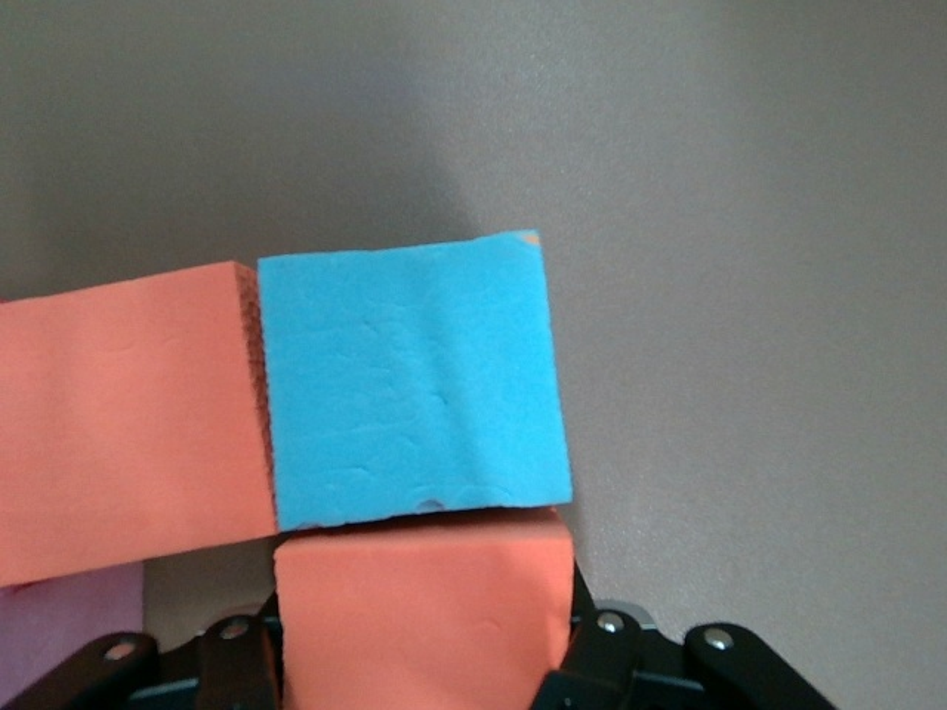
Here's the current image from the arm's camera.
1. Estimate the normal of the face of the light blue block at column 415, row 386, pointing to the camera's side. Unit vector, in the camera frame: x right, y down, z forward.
[-0.01, -0.11, -0.99]
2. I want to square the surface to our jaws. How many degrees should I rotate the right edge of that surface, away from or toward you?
turn it 1 deg away from me
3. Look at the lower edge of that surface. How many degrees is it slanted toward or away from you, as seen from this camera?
3 deg toward
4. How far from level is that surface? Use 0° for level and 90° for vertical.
0 deg
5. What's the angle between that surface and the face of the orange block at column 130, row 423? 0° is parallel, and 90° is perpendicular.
3 deg
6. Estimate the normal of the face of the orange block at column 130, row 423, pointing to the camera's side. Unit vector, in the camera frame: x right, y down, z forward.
[0.03, -0.07, -1.00]
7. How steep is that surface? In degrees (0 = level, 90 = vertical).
3 deg
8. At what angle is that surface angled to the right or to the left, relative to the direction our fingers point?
2 deg right
